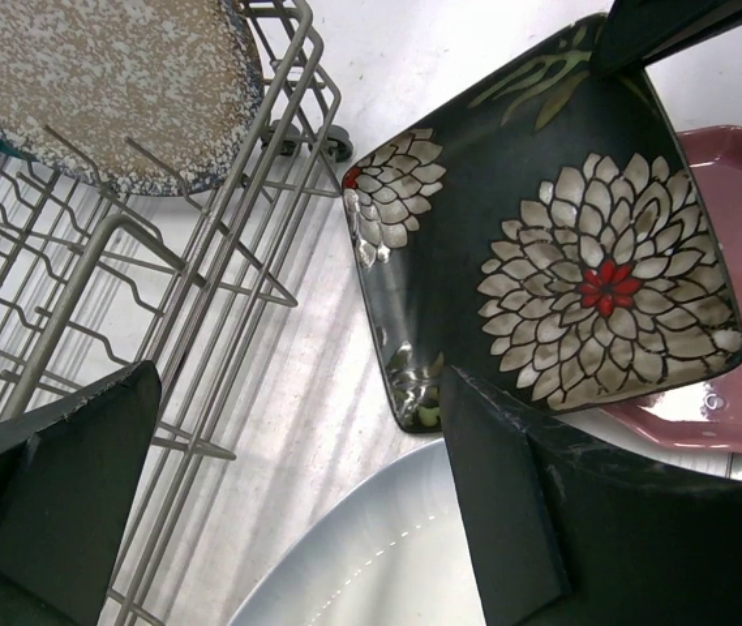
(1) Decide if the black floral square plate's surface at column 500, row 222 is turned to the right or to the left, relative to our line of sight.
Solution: left
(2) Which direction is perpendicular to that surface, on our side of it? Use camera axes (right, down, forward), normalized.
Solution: x=-0.56, y=0.02, z=-0.83
